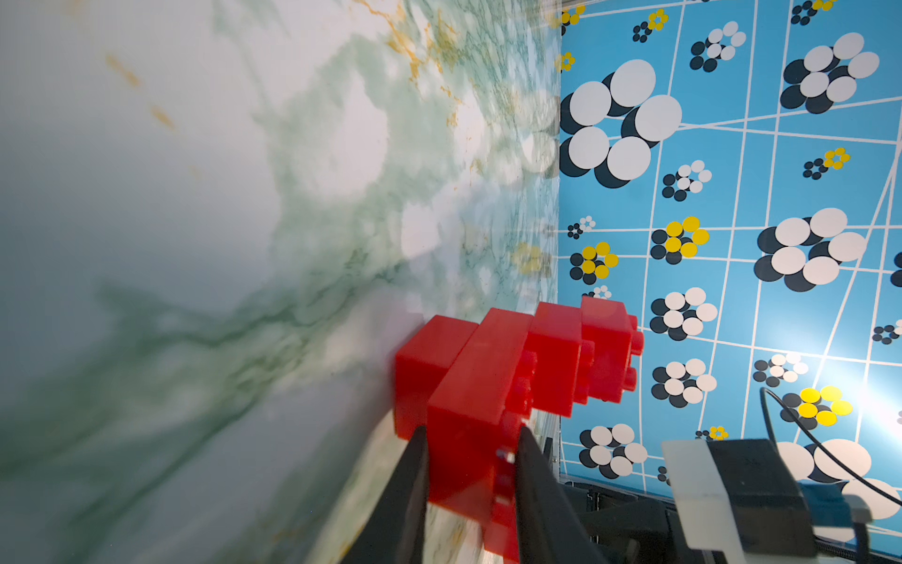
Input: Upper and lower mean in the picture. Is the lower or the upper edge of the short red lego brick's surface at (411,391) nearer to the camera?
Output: the upper edge
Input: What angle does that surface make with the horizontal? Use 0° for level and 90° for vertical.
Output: 85 degrees
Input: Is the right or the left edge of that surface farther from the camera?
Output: the left edge
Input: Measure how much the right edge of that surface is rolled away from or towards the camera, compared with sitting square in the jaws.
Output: 16 degrees towards the camera
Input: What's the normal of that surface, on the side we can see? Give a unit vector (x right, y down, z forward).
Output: (-0.33, 0.22, -0.92)
